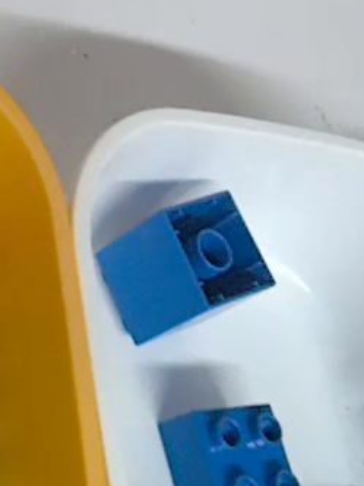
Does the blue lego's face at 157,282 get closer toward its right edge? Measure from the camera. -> Yes.
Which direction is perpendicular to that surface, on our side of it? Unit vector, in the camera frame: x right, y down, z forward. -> [-0.67, 0.25, -0.70]
